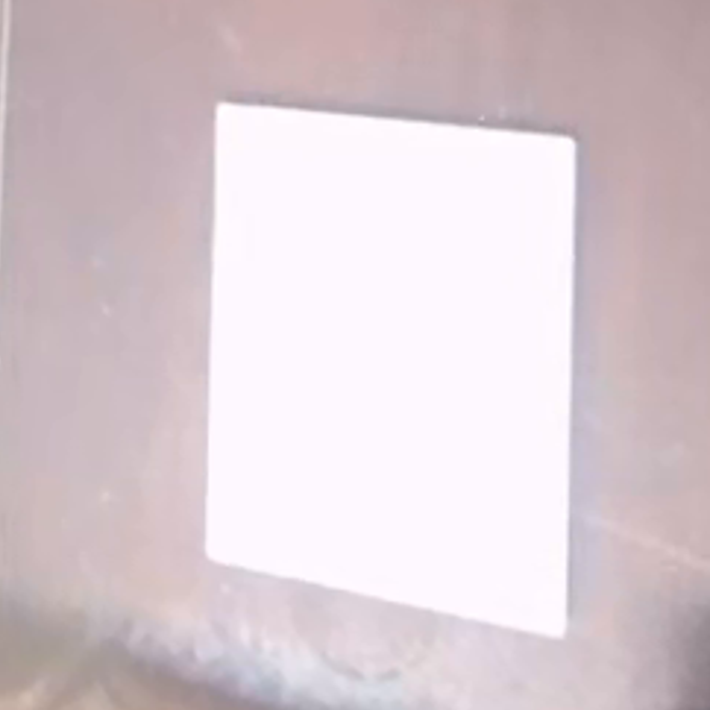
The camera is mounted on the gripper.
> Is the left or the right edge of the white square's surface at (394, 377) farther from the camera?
Left
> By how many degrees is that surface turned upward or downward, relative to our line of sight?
12 degrees down
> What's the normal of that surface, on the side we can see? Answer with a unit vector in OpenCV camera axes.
(-0.26, 0.20, -0.95)
